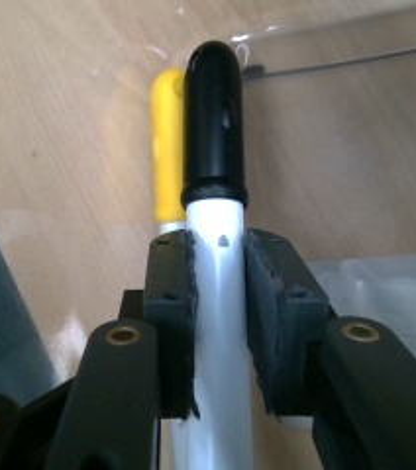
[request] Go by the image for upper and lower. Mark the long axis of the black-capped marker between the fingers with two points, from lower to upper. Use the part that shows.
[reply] (212, 205) and (213, 42)
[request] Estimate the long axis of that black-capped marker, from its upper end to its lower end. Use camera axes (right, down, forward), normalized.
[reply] x=0.00, y=0.99, z=-0.11
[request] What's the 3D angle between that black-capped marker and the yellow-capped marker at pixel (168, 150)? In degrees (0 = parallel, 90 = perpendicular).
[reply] 9 deg
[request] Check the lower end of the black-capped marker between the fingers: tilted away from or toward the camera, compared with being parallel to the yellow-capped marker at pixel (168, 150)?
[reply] Toward the camera
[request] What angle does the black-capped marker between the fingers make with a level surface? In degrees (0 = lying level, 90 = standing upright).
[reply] 6 deg
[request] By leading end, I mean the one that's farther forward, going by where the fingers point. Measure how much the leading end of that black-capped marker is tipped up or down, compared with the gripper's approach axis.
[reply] 66 deg up
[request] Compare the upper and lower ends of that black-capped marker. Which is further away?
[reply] The upper end
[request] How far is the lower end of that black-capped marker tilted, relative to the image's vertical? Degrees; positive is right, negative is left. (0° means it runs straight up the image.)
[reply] 0
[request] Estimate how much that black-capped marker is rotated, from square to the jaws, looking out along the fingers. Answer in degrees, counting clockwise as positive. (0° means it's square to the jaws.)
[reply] 0
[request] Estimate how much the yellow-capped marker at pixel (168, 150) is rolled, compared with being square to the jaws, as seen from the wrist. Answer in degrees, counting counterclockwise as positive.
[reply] 1
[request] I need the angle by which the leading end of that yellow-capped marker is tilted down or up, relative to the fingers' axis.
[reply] 74 deg up
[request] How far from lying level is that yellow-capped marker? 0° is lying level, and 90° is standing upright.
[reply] 3 deg
